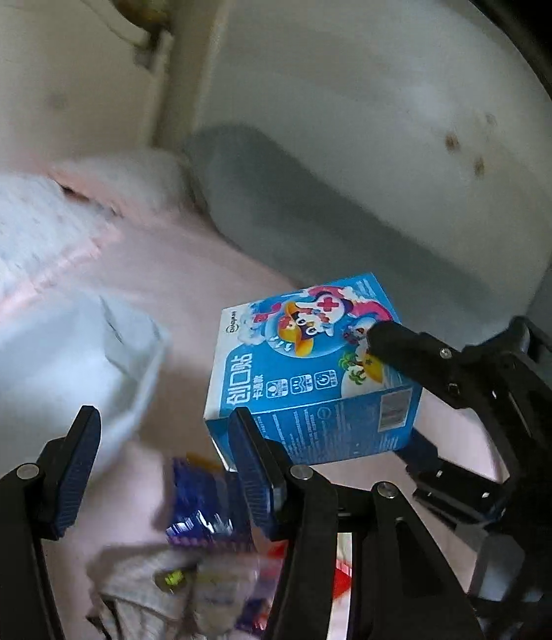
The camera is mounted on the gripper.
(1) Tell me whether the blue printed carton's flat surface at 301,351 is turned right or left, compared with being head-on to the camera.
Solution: Left
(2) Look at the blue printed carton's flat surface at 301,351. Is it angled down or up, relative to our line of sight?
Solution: Up
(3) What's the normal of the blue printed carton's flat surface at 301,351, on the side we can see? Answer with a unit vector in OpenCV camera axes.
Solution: (-0.22, -0.72, -0.65)
